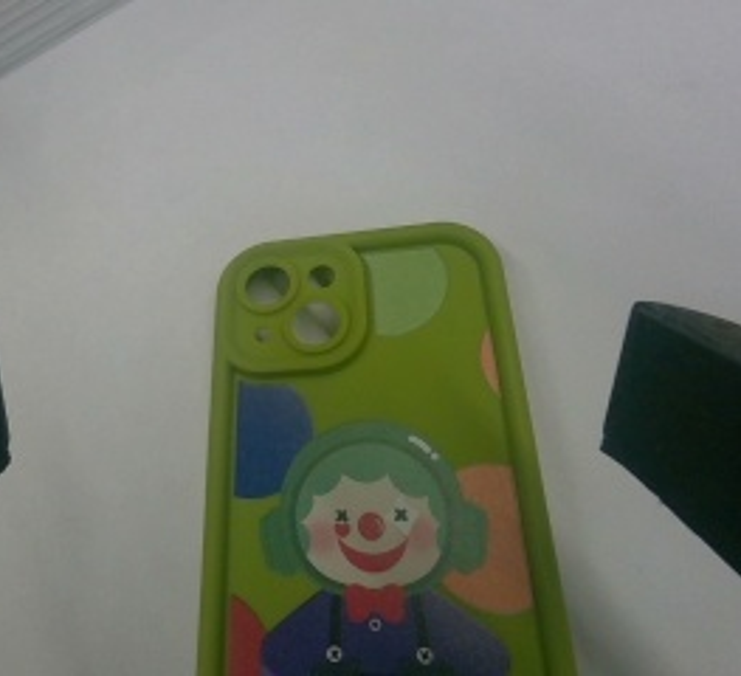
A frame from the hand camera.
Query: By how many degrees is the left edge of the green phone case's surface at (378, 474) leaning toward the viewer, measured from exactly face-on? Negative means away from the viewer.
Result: -2
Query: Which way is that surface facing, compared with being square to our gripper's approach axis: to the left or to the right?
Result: Left
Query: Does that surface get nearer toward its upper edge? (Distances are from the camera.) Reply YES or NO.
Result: NO
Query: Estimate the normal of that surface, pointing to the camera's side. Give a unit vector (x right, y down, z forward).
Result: [-0.05, -0.43, -0.90]
